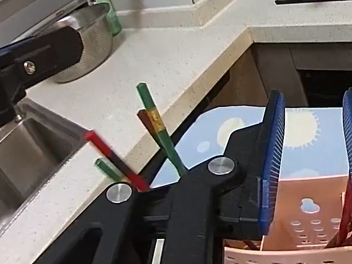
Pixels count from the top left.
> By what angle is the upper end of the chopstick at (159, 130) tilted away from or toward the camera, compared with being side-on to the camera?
Toward the camera by 17°
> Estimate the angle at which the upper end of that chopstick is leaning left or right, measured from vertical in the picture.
Left by 25°
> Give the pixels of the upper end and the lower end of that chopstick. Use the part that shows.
(139, 83) and (182, 175)
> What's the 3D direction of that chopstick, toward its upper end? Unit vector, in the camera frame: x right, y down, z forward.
[-0.39, -0.87, -0.30]
